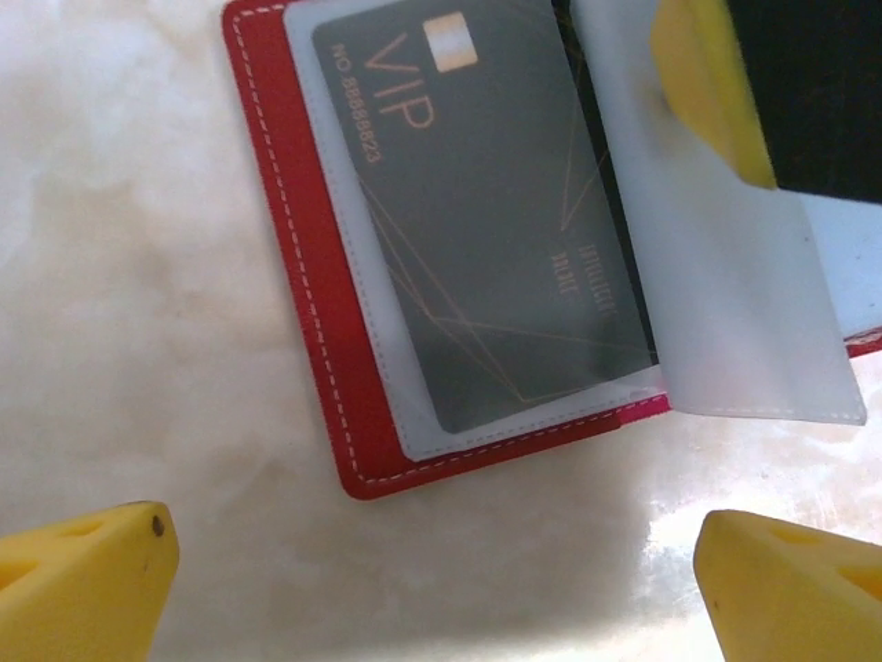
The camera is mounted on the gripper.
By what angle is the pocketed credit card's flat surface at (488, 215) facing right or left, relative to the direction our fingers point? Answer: right by 2°
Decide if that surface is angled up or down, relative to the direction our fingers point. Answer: up
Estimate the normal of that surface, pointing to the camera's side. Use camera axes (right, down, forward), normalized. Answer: [0.05, 0.02, -1.00]
